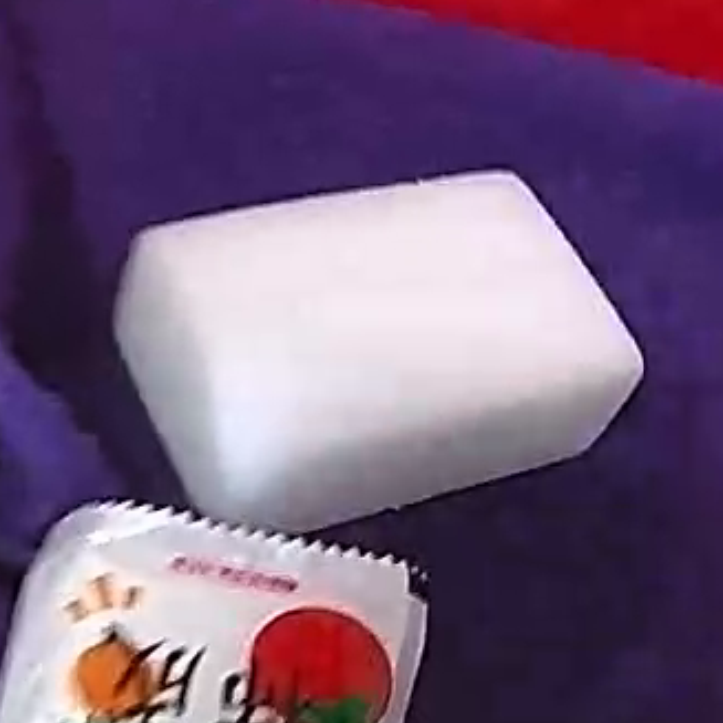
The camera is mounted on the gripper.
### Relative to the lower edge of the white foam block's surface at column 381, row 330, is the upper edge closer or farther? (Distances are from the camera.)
Farther.

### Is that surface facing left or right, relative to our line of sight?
Right.

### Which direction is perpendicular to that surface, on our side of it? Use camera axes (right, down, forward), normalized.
x=0.31, y=-0.56, z=-0.77

